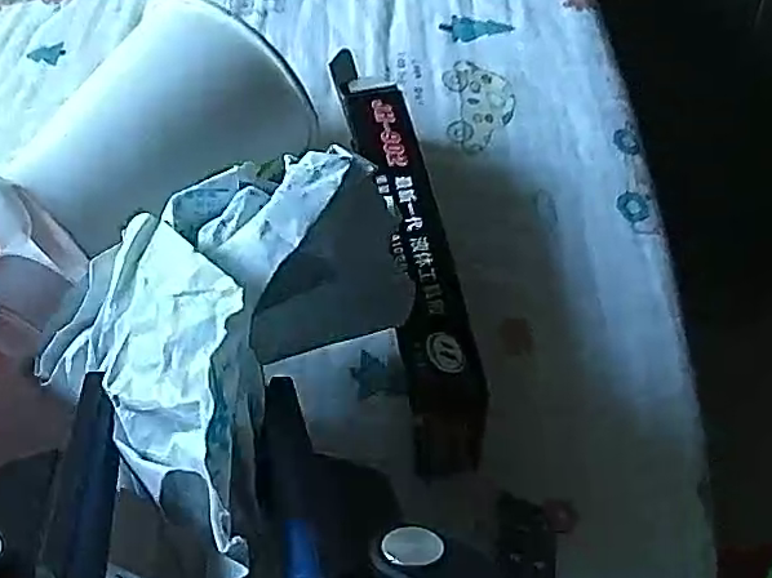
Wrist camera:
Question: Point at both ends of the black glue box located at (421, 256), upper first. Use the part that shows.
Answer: (364, 44) and (466, 470)

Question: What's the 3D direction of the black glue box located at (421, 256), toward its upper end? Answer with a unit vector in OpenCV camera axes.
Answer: (-0.16, -0.82, 0.55)

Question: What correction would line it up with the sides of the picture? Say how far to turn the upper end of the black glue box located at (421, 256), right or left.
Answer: turn it 13 degrees right

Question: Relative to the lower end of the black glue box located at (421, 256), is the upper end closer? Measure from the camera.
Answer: no

